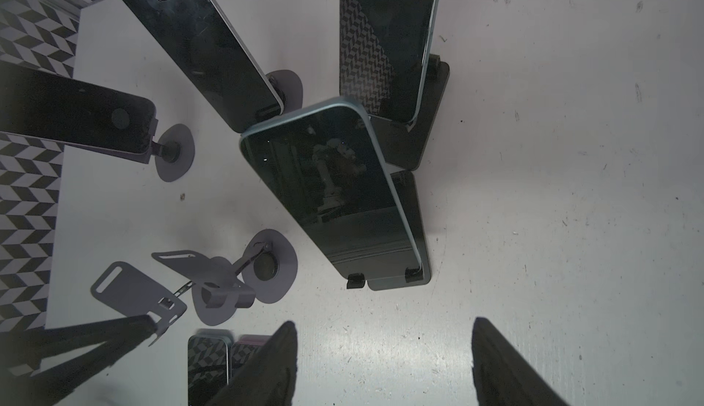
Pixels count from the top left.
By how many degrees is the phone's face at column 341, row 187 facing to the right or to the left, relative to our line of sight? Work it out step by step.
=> Normal (right, down, forward): (-0.03, 0.70, -0.71)
Result: Left by 5°.
